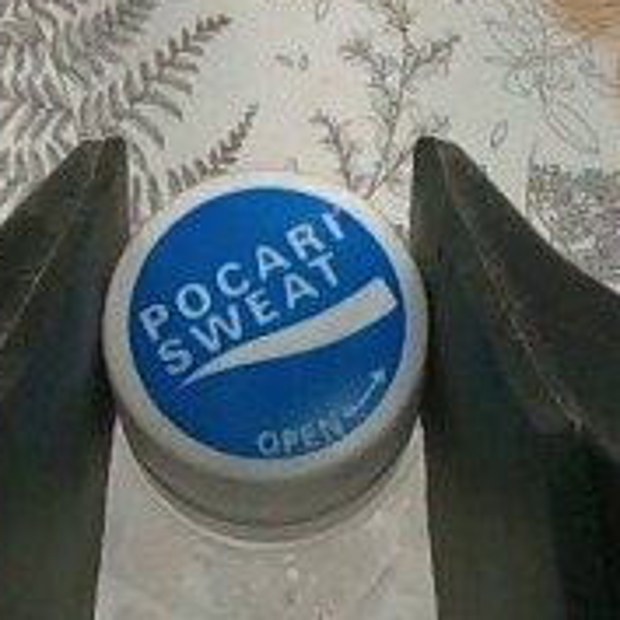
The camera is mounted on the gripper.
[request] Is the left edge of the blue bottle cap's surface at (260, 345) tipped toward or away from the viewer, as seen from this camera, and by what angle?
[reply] away by 2°
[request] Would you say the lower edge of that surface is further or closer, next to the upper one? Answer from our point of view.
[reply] closer
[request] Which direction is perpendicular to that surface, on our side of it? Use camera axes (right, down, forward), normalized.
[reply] [0.00, -0.31, -0.95]
